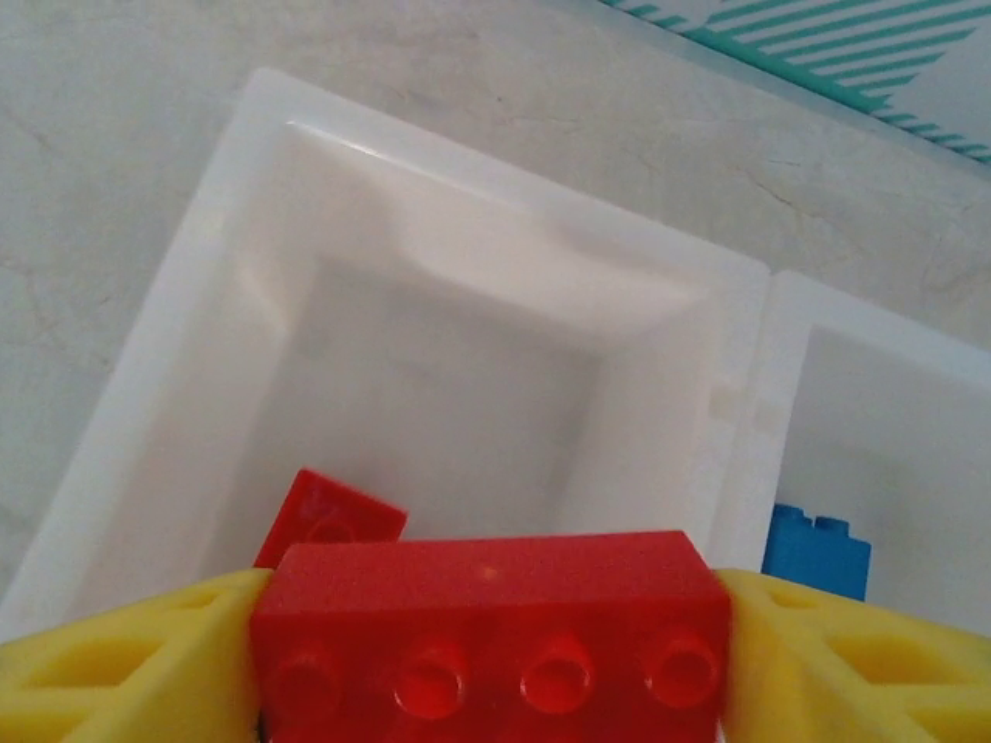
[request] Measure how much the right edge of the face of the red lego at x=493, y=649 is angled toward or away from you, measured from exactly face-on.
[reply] away by 4 deg
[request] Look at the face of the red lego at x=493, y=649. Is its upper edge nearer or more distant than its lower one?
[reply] nearer
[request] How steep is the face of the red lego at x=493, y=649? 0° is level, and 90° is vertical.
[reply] 20 deg
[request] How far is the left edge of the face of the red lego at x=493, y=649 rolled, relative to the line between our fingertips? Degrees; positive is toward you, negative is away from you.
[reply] 3
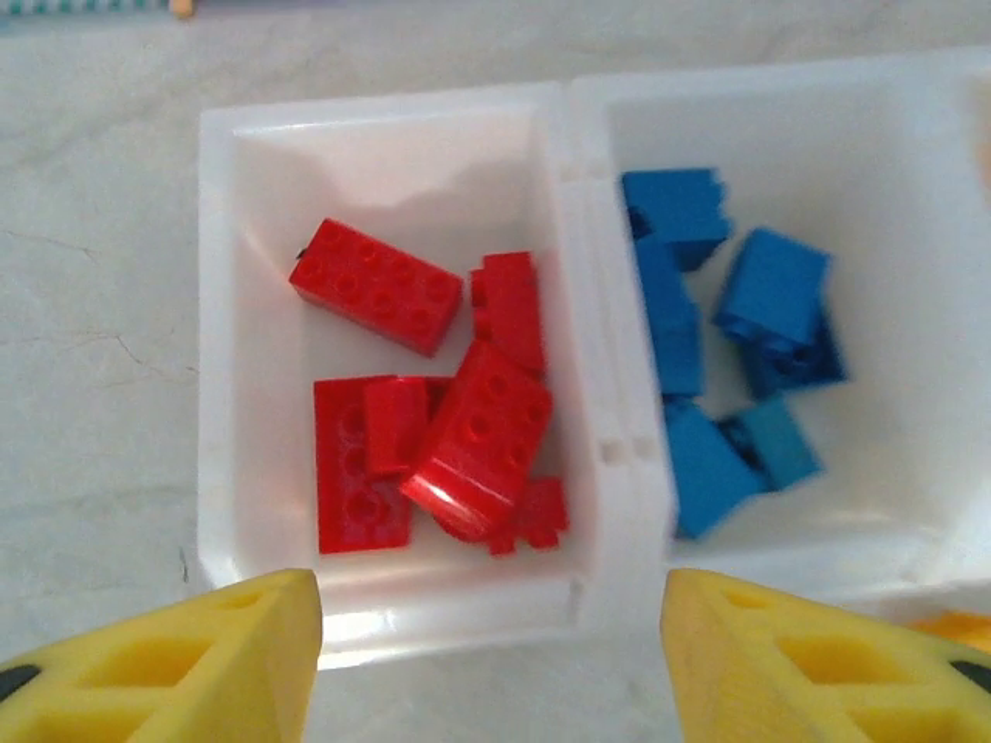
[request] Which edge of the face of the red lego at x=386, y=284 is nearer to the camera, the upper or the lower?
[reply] lower
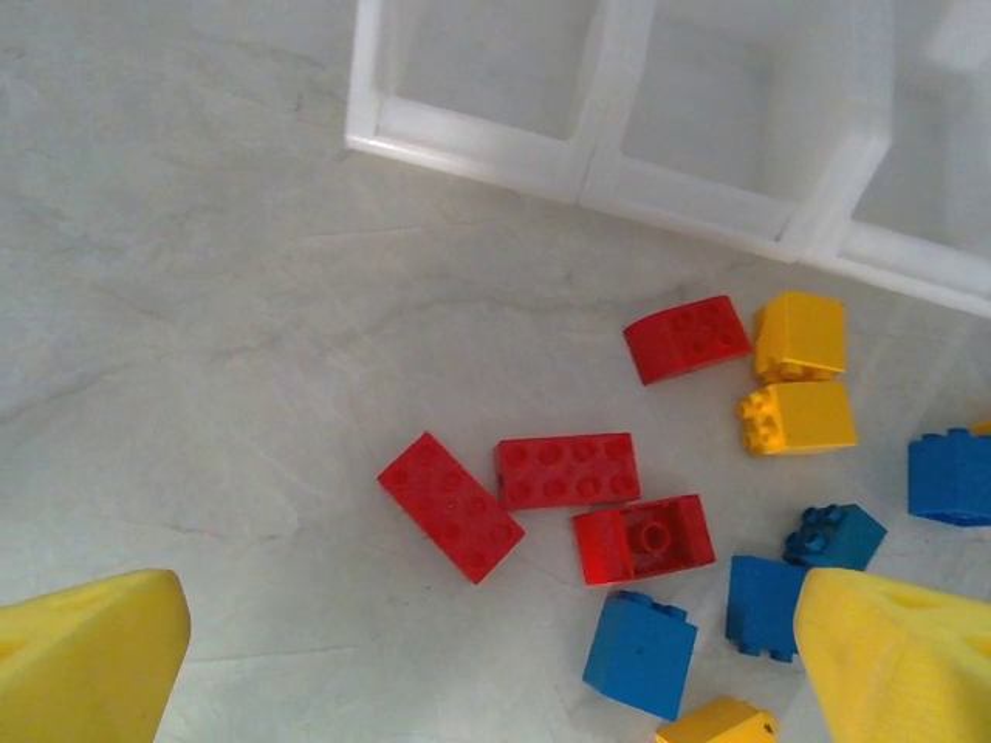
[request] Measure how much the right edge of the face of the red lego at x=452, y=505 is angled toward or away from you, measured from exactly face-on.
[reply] away by 3 deg
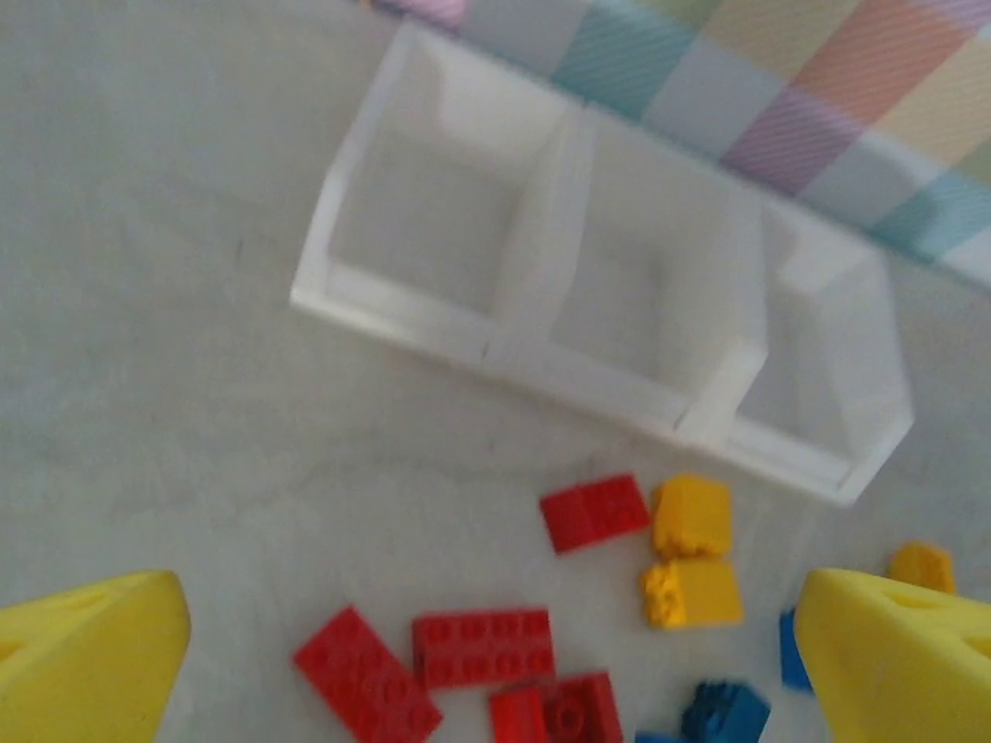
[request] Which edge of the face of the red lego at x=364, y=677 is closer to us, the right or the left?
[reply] left
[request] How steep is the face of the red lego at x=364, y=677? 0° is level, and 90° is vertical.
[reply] 2 deg
